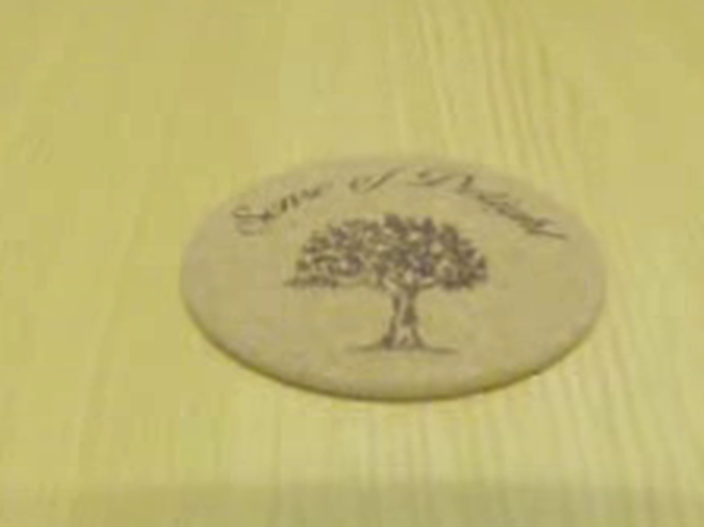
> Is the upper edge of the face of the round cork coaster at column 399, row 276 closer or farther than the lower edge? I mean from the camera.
farther
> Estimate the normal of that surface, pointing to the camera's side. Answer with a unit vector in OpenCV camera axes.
(-0.01, -0.76, -0.64)
